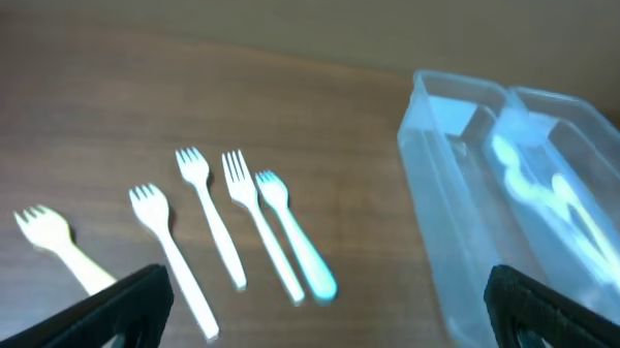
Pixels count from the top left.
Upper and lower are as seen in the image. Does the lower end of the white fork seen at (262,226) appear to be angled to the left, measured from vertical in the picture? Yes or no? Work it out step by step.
Ends: lower (301,302); upper (225,153)
Result: No.
